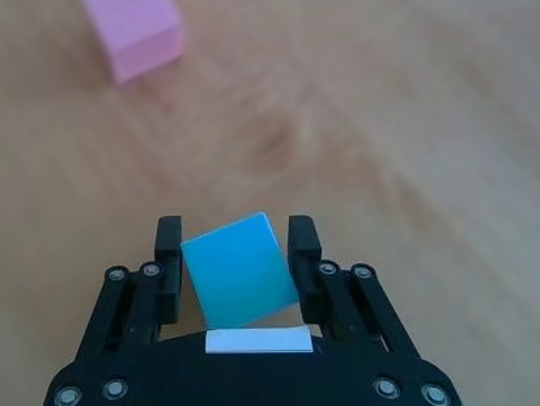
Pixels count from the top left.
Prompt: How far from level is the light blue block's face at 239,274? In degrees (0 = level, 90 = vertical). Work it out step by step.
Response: Normal (right, down, forward): [0.01, -0.27, -0.96]
Up: [0.17, -0.21, -0.96]
Result: 10°.

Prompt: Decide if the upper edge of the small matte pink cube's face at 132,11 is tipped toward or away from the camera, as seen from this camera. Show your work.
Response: Normal (right, down, forward): [0.17, -0.18, -0.97]
Result: Away from the camera.

